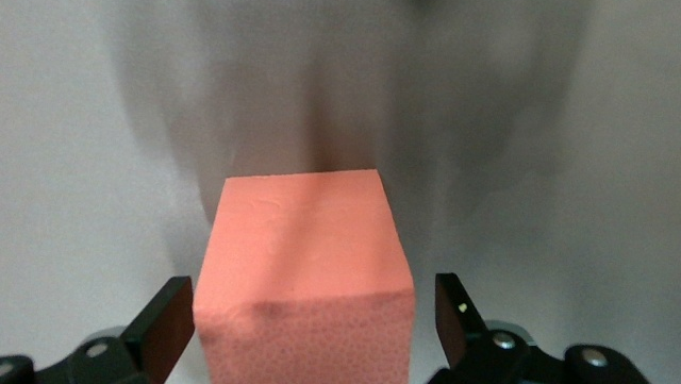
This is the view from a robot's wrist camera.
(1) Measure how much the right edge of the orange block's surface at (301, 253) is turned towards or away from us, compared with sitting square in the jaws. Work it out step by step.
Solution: Normal (right, down, forward): [-0.01, -0.83, -0.56]
Line between the fingertips: [1.00, -0.01, 0.00]
Result: 0 degrees
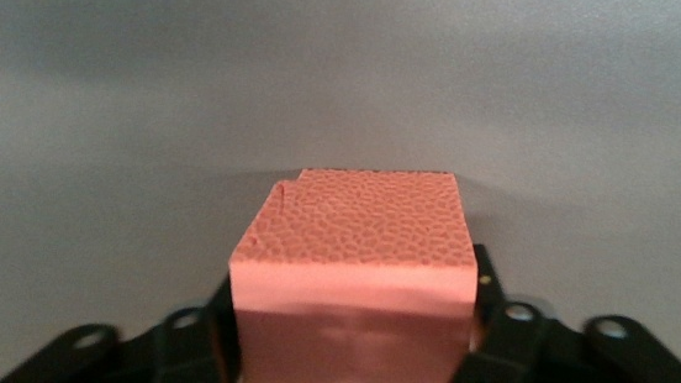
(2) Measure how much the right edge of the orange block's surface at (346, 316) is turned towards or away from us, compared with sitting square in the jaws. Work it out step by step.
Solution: Normal (right, down, forward): [-0.11, 0.47, -0.88]
Line between the fingertips: [0.99, 0.00, -0.11]
Result: towards us by 1 degree
